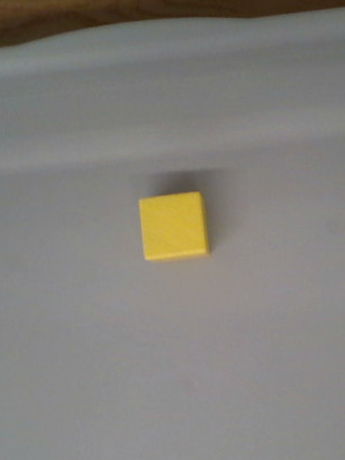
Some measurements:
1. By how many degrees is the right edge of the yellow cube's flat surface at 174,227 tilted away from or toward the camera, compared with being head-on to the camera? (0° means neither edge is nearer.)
6° toward the camera
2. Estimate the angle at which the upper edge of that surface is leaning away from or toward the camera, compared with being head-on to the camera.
6° away from the camera
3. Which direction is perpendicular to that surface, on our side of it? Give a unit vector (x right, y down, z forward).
x=-0.11, y=-0.10, z=-0.99
